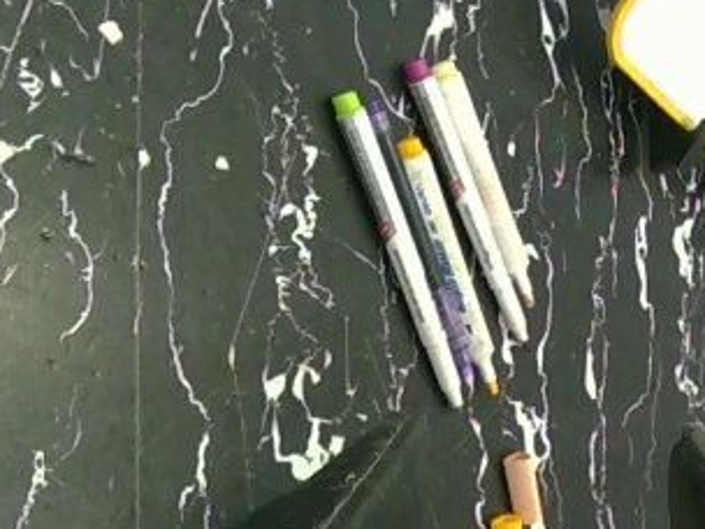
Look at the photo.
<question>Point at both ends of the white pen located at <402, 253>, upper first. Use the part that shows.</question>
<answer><345, 92> and <458, 407></answer>
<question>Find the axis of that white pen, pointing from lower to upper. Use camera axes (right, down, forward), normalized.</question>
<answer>[-0.34, -0.91, -0.24]</answer>
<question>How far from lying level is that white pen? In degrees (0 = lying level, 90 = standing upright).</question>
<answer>1°</answer>
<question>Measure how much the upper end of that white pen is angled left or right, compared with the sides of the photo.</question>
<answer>20° left</answer>
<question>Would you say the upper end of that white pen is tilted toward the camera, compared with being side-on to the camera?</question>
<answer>yes</answer>
